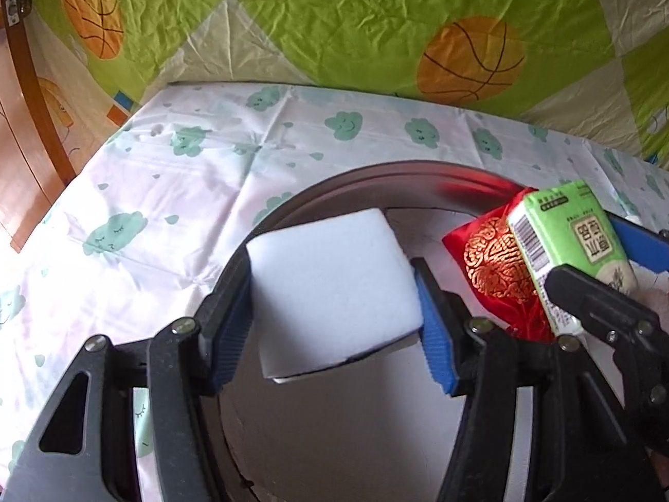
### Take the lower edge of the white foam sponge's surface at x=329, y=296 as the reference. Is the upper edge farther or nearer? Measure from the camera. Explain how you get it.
Normal (right, down, forward): x=-0.01, y=-0.49, z=-0.87
Result: farther

